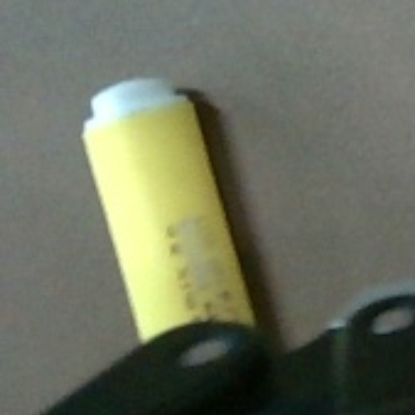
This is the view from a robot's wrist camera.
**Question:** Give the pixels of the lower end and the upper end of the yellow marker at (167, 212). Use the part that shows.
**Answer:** (209, 345) and (126, 82)

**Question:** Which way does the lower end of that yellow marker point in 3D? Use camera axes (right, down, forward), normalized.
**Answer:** x=0.33, y=0.94, z=-0.03

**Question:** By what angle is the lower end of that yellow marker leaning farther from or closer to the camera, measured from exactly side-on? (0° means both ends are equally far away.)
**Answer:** 2° closer.

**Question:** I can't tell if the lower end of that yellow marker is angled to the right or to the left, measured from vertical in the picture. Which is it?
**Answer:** Right.

